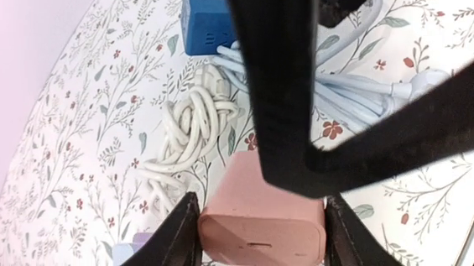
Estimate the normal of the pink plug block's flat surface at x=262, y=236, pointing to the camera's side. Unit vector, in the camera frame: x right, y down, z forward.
[-0.25, 0.35, -0.90]
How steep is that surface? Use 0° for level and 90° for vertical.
38 degrees
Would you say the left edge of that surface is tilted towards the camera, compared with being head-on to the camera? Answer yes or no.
no
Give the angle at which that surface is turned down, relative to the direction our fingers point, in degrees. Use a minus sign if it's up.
-18
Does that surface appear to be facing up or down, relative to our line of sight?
down
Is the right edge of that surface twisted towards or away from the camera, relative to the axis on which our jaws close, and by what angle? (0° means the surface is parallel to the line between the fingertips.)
towards by 10 degrees
